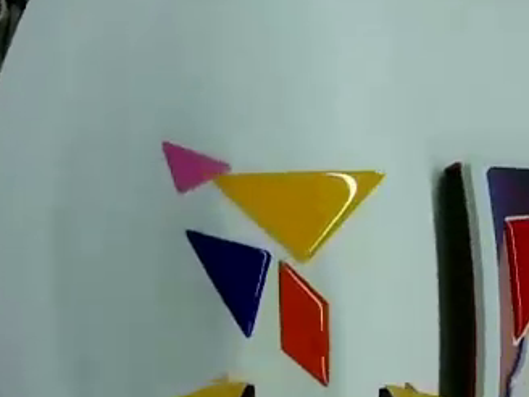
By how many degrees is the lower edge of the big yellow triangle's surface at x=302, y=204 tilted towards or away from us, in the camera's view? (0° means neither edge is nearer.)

11° towards us.

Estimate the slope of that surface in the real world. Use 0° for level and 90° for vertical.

0°.

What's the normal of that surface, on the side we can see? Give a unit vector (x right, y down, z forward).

(-0.05, -0.20, -0.98)

